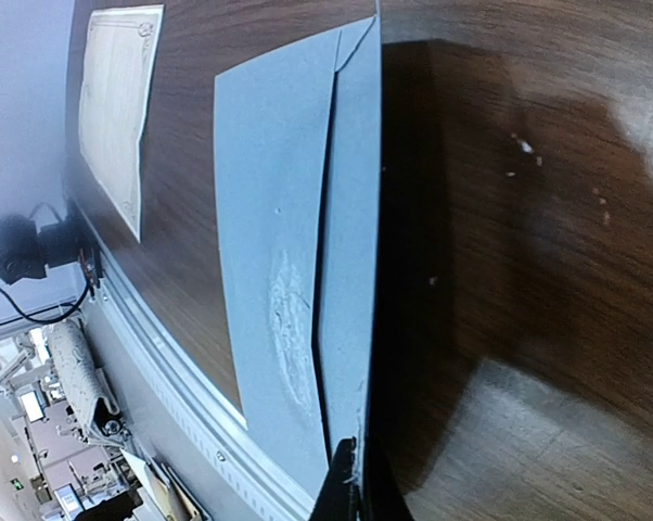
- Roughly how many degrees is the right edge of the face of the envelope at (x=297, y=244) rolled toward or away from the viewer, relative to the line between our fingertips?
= Toward the viewer by 45 degrees
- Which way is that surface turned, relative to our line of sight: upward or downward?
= Downward
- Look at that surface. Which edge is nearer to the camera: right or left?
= The right edge
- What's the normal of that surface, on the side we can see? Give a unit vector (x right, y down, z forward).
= (-0.76, 0.20, -0.62)
